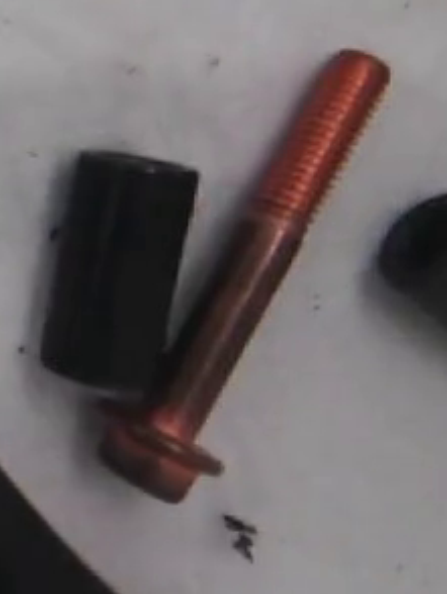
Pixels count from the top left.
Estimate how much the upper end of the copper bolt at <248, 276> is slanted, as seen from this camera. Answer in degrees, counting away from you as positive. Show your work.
Ends: upper <364, 53>; lower <139, 486>
Axis, lower to upper (right, down, forward): x=0.44, y=-0.90, z=0.04
Result: 4
